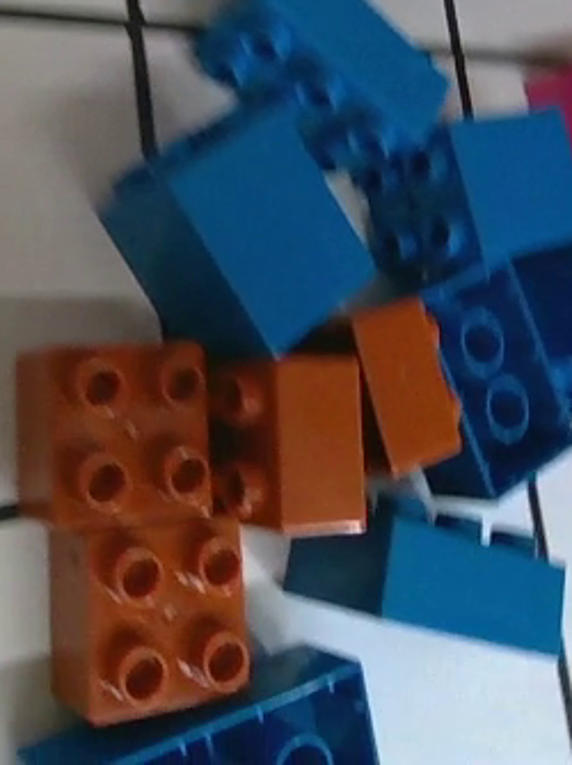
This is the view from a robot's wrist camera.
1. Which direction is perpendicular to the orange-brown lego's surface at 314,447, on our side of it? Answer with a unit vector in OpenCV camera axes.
(0.56, -0.08, -0.82)
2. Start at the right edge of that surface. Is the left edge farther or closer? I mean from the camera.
Closer.
